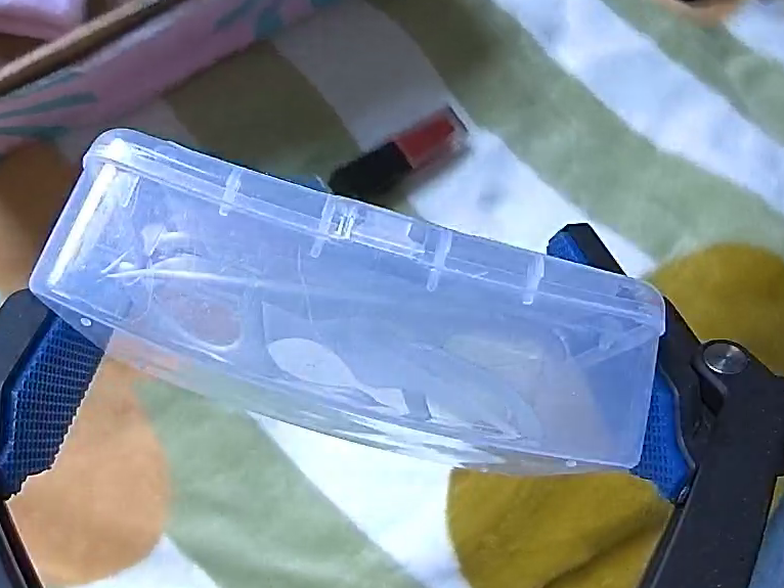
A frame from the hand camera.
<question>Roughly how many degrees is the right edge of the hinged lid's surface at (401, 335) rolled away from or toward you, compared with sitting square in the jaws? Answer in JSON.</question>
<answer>{"direction": "toward", "degrees": 3}</answer>
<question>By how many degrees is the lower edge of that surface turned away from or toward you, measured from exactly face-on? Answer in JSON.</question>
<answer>{"direction": "away", "degrees": 4}</answer>
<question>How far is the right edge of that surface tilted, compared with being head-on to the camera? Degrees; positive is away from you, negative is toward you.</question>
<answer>3</answer>
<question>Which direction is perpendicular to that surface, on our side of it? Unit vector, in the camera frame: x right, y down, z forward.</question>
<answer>(0.04, 0.01, -1.00)</answer>
